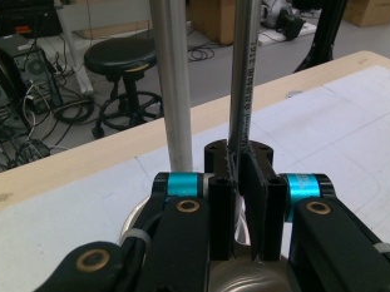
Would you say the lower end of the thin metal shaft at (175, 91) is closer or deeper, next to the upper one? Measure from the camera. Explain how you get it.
Ends: lower (182, 171); upper (167, 0)
Axis, upper to lower (right, down, forward): (0.03, 0.76, 0.65)
Result: deeper
